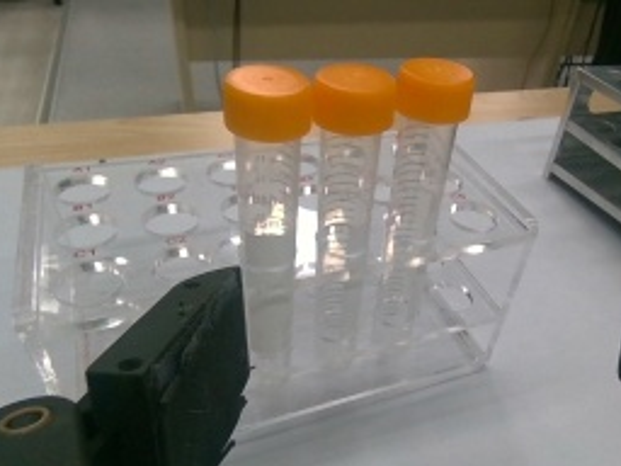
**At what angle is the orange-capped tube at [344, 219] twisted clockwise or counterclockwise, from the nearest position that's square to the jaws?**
7° clockwise.

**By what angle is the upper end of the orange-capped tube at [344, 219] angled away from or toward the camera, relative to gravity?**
0°.

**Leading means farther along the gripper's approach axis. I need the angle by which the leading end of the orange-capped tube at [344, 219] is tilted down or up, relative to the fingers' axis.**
66° down.

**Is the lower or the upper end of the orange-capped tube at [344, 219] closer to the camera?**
Upper.

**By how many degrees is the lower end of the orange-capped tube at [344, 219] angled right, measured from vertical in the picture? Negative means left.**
-5

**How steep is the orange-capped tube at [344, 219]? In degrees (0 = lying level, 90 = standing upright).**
90°.

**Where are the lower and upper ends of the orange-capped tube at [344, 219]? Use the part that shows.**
[333, 365] and [357, 63]

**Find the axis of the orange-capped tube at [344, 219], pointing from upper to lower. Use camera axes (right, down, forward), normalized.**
x=-0.03, y=0.81, z=0.59

